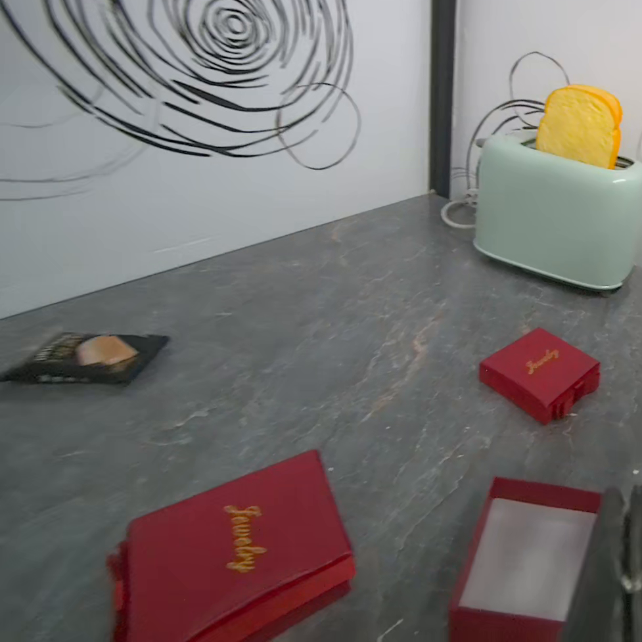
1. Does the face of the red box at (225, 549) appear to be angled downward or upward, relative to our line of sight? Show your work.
Normal (right, down, forward): [-0.11, -0.84, -0.53]
Result: Upward.
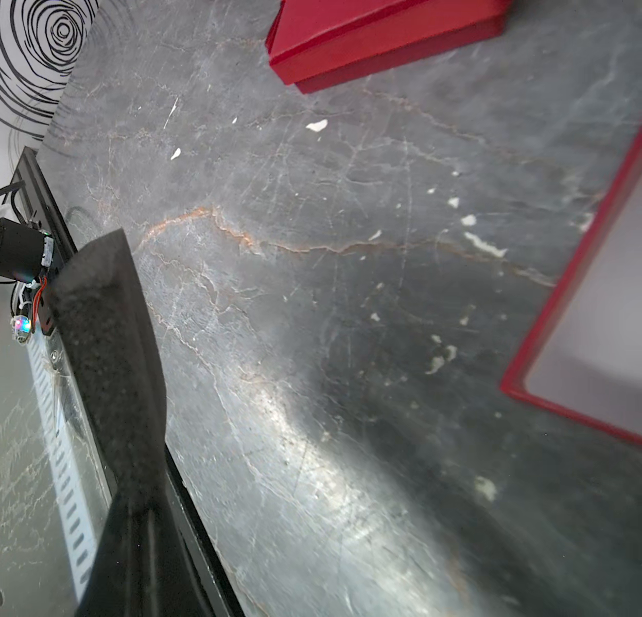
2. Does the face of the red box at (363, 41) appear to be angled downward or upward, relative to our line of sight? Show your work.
Normal (right, down, forward): [-0.26, 0.95, -0.15]
Result: Downward.
